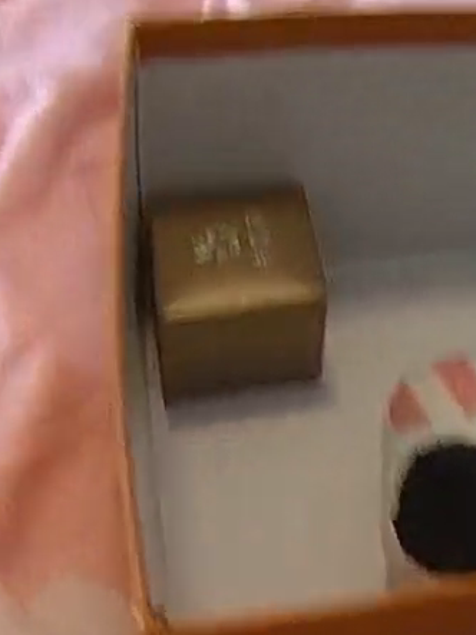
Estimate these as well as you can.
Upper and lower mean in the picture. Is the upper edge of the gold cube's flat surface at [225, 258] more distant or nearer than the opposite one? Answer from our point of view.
more distant
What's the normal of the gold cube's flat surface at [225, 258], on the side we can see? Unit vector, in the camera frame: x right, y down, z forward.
(0.02, -0.64, -0.77)
